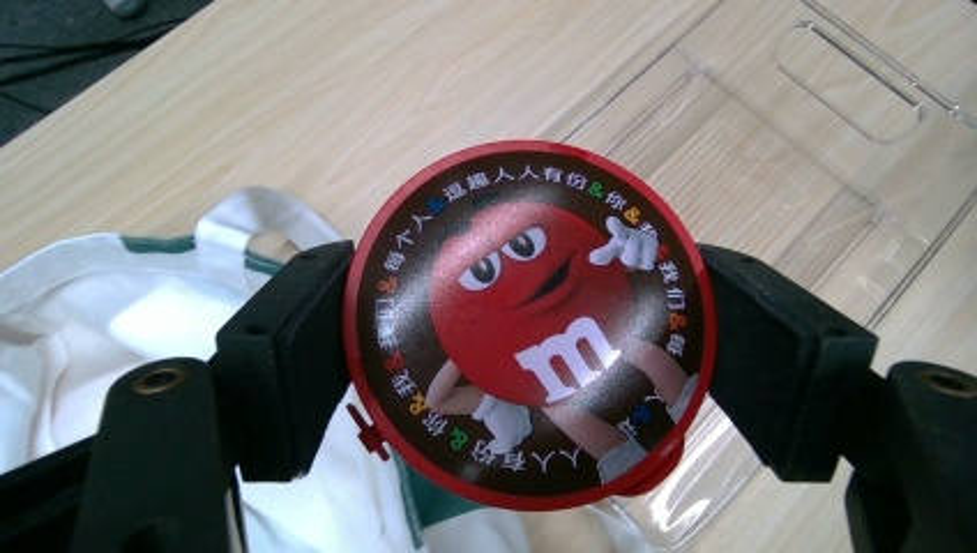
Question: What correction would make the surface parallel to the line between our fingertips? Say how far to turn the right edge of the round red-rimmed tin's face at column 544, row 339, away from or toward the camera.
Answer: turn it toward the camera by 2°

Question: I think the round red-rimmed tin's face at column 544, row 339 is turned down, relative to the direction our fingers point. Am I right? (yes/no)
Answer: no

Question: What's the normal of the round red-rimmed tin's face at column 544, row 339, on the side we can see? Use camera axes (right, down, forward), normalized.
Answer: (0.03, -0.17, -0.99)

